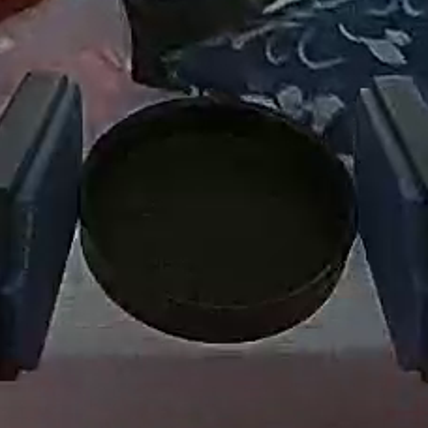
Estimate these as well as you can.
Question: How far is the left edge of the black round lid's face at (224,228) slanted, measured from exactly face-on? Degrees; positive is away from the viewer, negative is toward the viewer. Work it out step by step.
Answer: Normal (right, down, forward): [-0.08, -0.31, -0.95]
Result: 4

